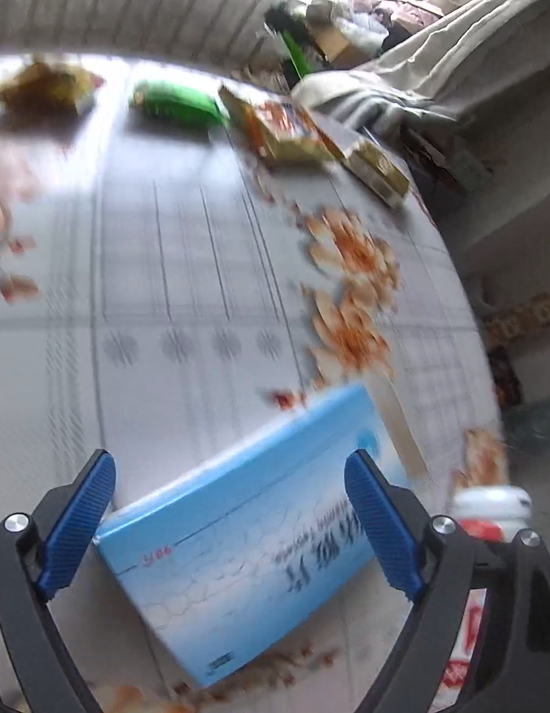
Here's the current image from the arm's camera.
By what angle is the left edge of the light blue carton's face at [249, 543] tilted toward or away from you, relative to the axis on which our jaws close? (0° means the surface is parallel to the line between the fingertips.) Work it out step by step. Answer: Normal (right, down, forward): [0.52, -0.33, -0.78]
Line between the fingertips: [0.99, 0.01, 0.16]
Result: 23° toward
